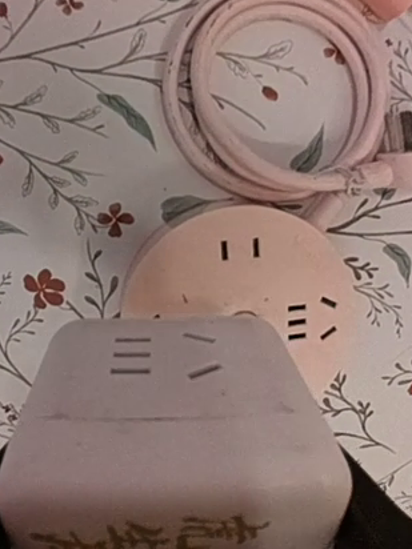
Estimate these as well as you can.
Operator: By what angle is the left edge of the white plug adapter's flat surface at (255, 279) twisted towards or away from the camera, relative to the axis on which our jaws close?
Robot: 3° towards
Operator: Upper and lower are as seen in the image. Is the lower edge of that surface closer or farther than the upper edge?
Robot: farther
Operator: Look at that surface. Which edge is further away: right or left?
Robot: right
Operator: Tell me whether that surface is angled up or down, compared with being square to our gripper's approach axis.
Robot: up
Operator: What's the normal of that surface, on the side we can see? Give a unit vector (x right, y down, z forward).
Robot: x=0.13, y=0.21, z=-0.97
